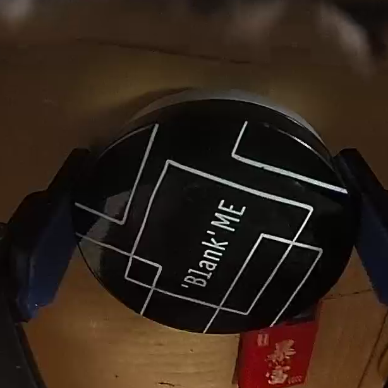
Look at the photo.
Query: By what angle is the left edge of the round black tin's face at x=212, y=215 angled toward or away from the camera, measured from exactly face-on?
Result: 3 deg away
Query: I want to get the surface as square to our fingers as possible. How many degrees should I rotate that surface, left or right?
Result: Turn it 3 deg right
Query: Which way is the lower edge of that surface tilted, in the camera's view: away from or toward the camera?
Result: Away
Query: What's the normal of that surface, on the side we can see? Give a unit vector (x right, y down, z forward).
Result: (-0.09, 0.48, -0.87)
